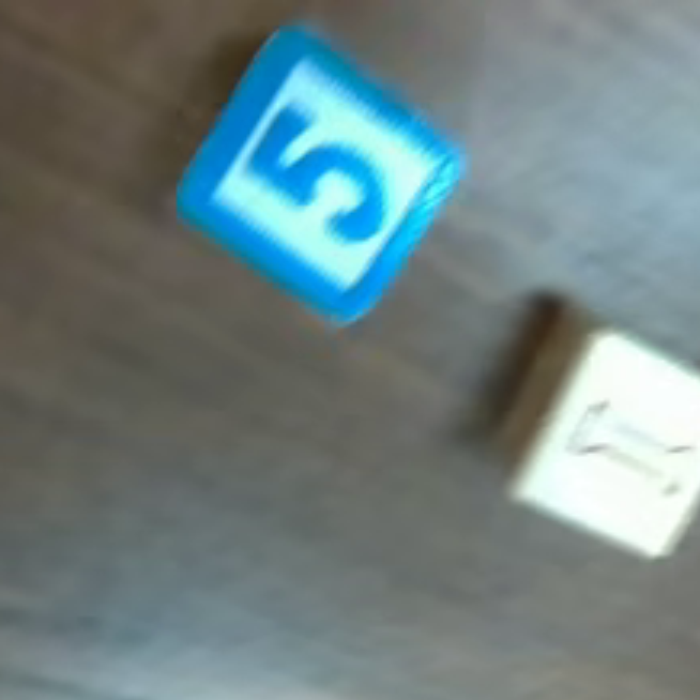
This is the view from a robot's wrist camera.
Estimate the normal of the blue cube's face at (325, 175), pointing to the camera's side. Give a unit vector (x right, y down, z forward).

x=-0.06, y=0.21, z=-0.98

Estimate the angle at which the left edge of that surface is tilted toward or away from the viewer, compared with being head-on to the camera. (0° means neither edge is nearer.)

4° away.

